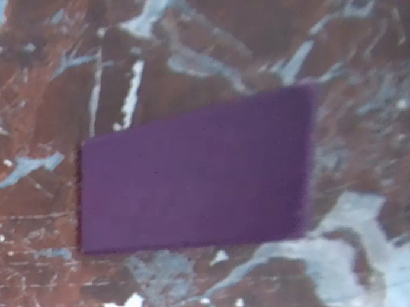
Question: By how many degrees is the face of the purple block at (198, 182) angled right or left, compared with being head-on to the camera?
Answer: 6° left

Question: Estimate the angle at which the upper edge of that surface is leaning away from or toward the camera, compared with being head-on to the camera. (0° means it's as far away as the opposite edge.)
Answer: 4° away from the camera

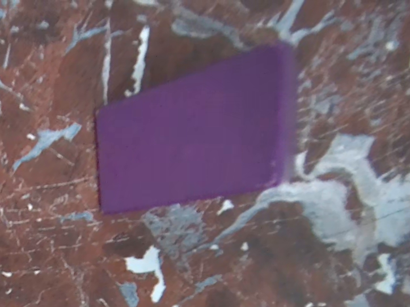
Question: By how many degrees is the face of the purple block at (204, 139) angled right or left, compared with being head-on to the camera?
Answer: 13° left

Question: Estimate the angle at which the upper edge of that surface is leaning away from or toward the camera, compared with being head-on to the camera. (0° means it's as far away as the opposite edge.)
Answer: 3° away from the camera

